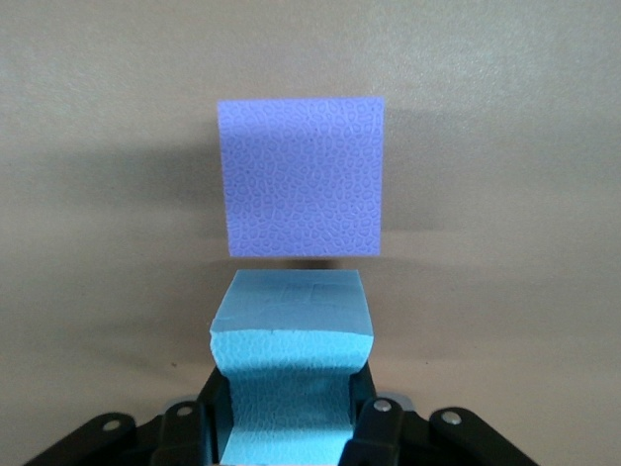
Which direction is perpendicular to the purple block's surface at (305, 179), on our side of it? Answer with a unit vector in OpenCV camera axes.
(-0.06, 0.28, -0.96)
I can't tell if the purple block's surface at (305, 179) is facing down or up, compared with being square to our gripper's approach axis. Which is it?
down
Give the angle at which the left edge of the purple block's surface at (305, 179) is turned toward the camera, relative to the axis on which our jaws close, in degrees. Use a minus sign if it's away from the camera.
-3
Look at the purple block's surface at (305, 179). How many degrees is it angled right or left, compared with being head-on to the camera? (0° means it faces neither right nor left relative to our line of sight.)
4 deg left
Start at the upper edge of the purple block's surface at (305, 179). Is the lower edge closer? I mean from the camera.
no
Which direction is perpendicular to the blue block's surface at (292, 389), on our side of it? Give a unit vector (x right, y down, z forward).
(-0.02, 0.28, -0.96)
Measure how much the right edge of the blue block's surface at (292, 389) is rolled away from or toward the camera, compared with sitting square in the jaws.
1 deg toward
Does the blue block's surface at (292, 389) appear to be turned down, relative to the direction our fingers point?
yes
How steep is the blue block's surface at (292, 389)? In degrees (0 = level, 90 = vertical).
2 deg
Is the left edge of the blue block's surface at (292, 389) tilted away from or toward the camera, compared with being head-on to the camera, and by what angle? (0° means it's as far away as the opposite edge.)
4 deg away
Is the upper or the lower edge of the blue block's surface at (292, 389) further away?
lower
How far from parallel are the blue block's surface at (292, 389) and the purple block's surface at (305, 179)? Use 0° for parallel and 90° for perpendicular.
2 deg
